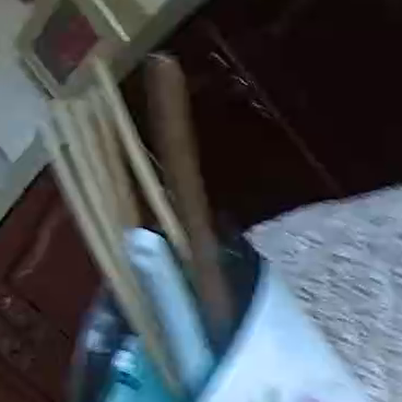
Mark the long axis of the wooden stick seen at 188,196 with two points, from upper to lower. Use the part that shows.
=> 160,52 and 229,337
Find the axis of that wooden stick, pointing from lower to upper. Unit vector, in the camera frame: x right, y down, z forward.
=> x=-0.29, y=-0.91, z=-0.30
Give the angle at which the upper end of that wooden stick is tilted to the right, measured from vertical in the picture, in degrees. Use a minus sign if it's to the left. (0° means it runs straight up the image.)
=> -14
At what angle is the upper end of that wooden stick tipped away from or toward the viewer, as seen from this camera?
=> Toward the viewer by 17°
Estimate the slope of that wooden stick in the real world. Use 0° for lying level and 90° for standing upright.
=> 63°
